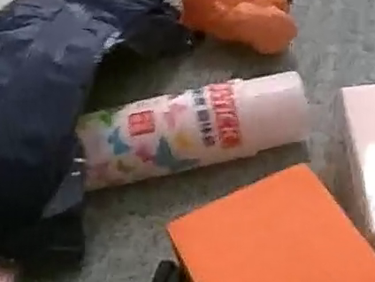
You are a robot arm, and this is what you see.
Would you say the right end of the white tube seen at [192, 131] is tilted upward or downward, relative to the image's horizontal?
up
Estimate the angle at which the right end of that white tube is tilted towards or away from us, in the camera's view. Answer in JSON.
{"direction": "towards", "degrees": 2}
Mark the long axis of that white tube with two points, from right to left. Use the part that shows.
[308, 103] and [78, 159]
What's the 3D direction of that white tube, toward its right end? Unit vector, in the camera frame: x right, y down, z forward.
(0.97, -0.23, -0.04)
